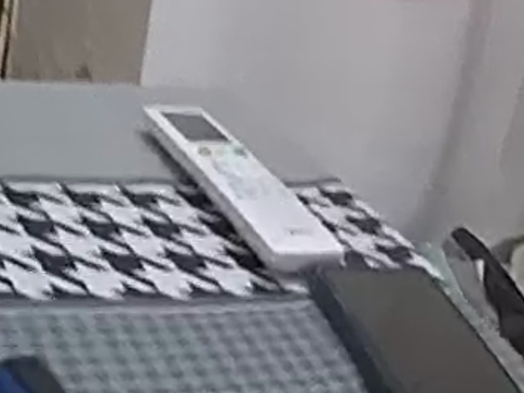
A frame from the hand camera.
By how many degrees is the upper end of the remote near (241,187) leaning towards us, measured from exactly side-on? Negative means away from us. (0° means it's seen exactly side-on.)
-51

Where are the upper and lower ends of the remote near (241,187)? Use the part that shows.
(152,98) and (325,280)

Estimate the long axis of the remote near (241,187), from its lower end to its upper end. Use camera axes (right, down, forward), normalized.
[-0.49, -0.45, 0.75]

